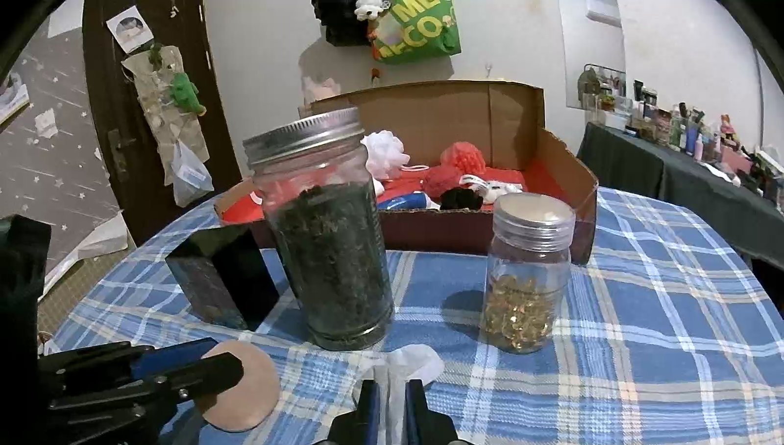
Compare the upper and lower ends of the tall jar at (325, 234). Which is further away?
lower
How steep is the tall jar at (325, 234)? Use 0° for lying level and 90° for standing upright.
88 degrees
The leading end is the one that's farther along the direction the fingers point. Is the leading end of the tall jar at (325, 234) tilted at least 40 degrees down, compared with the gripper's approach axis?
yep
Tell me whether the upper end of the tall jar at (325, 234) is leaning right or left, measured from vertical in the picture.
left
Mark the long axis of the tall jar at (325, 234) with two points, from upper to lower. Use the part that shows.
(299, 119) and (356, 350)
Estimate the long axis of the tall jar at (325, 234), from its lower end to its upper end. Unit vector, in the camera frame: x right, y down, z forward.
[-0.12, -0.91, -0.40]
